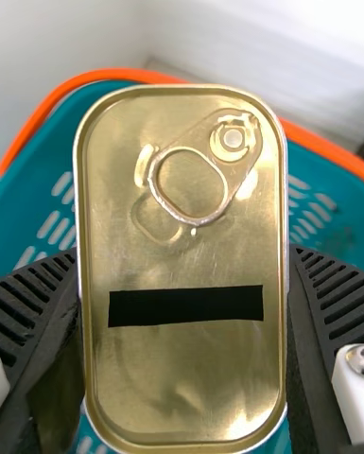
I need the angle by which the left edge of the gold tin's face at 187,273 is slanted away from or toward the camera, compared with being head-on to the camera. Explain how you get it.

Normal (right, down, forward): (-0.04, 0.01, -1.00)
Result: 2° away from the camera

